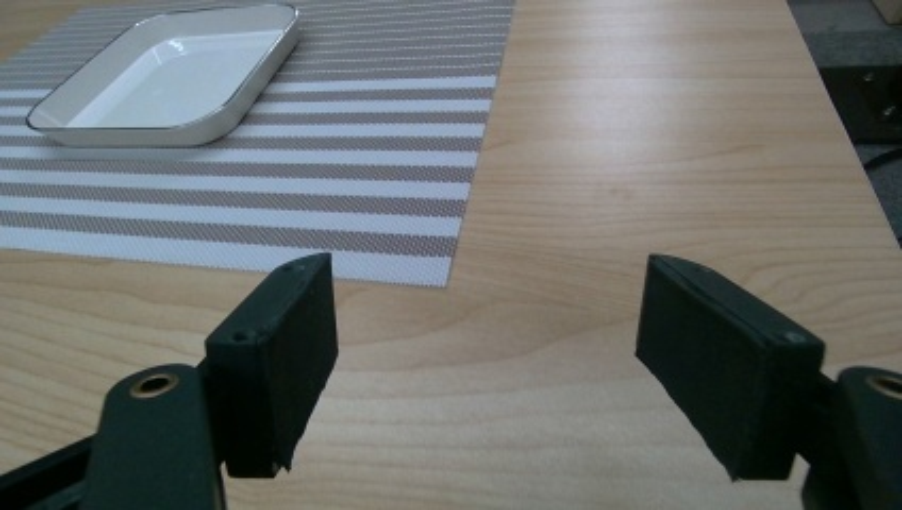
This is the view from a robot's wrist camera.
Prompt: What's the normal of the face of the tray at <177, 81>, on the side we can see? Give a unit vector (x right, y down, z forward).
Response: x=-0.15, y=-0.60, z=-0.79

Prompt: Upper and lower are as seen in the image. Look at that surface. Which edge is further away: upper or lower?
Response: Upper.

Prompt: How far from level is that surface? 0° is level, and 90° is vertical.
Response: 1°.

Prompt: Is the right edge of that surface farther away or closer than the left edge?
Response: Closer.

